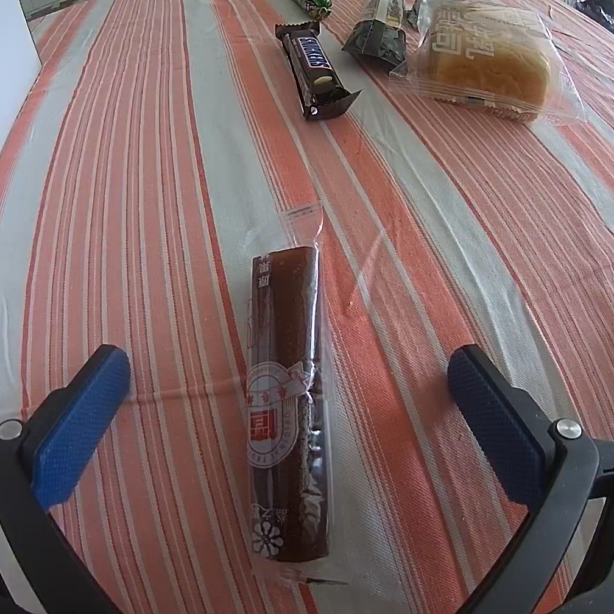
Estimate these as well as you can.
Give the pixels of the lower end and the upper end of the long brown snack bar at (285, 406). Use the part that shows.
(288, 562) and (283, 247)

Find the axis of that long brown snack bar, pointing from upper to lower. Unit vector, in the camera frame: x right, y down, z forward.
x=0.04, y=0.89, z=-0.45

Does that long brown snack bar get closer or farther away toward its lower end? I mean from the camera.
closer

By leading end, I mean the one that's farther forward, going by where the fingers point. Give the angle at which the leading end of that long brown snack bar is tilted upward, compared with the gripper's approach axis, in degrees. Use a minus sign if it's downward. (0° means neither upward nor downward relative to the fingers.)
38

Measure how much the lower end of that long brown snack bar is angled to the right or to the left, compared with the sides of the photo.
right by 1°

